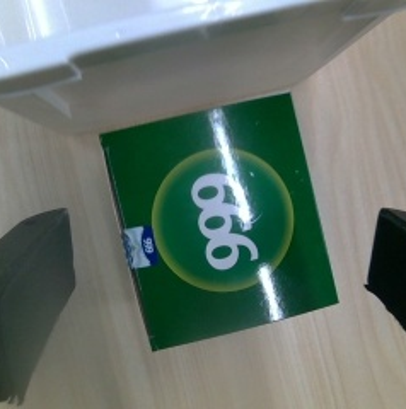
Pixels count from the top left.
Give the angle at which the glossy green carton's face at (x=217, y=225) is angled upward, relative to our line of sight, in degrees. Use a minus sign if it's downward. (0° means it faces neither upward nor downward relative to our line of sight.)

-4

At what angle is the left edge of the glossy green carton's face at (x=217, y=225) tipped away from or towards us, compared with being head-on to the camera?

6° towards

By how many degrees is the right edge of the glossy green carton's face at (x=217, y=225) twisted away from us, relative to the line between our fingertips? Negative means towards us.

2

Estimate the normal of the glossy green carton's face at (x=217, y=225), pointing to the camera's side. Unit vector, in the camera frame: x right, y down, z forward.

[0.07, 0.02, -1.00]

